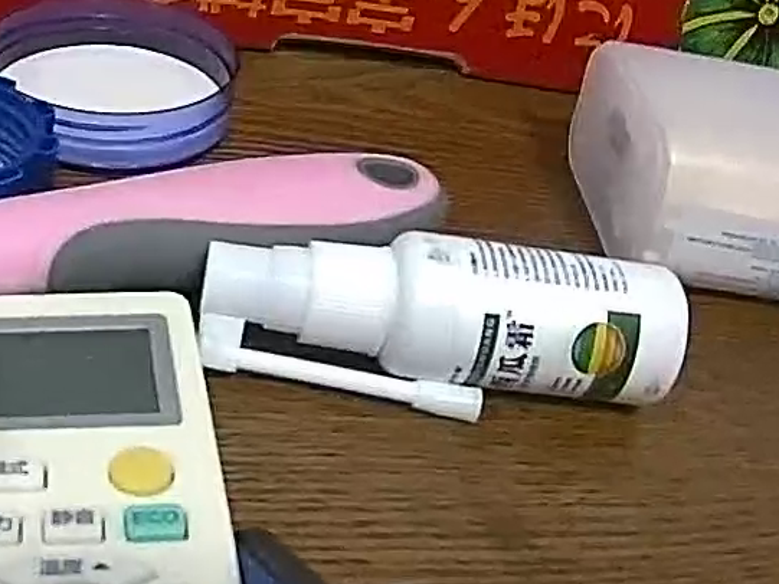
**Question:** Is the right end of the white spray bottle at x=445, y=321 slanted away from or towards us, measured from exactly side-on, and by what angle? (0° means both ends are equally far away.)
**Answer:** 10° away

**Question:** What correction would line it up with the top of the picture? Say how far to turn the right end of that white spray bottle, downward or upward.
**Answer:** Turn it 3° up

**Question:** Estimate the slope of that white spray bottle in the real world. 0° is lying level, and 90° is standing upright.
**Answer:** 6°

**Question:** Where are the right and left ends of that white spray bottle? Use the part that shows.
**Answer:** x=688, y=334 and x=201, y=308

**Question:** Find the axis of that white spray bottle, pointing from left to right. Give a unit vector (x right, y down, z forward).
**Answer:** x=0.99, y=0.05, z=0.11

